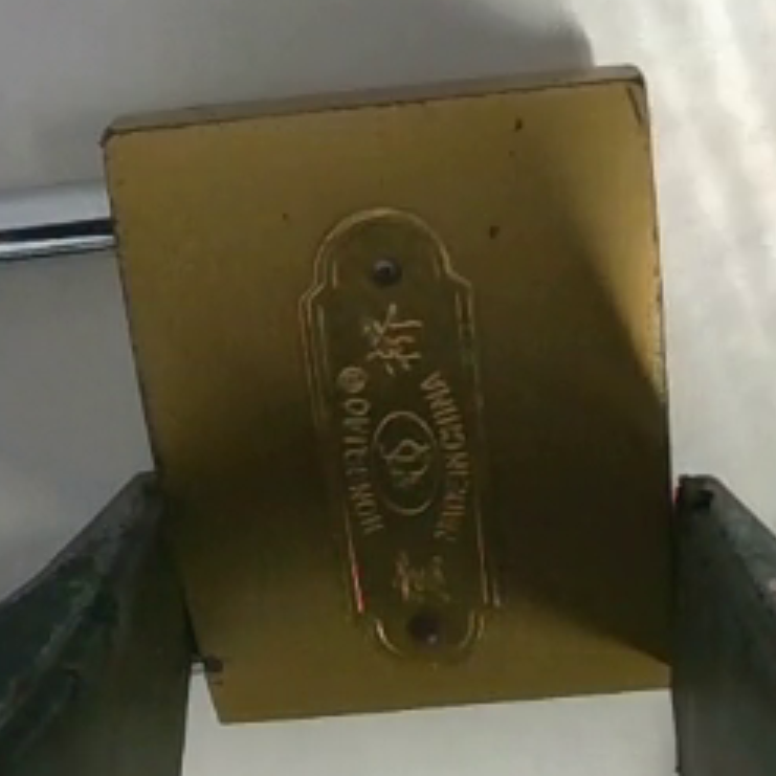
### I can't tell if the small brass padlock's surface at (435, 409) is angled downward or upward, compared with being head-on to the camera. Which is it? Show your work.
Normal (right, down, forward): [-0.01, 0.31, -0.95]
Result: Downward.

